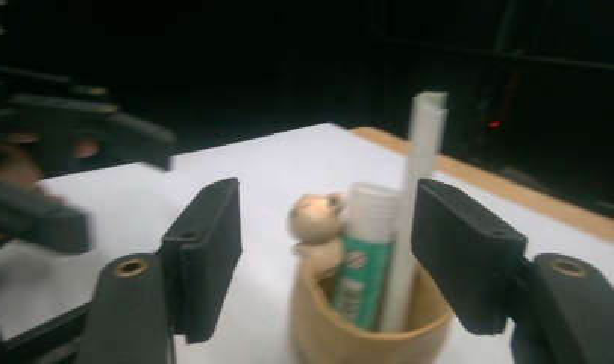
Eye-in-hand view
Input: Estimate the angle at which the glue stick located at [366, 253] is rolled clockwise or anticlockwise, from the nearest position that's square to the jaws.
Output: 6 degrees clockwise
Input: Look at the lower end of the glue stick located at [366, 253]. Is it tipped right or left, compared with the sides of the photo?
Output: left
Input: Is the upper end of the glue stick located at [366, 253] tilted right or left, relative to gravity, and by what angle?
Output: 2 degrees left
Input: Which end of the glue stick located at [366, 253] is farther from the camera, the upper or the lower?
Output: lower
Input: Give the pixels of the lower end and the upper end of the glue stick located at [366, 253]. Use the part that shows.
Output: [354, 326] and [376, 184]
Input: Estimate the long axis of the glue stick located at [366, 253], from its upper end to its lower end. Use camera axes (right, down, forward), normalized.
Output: x=-0.11, y=0.98, z=0.17
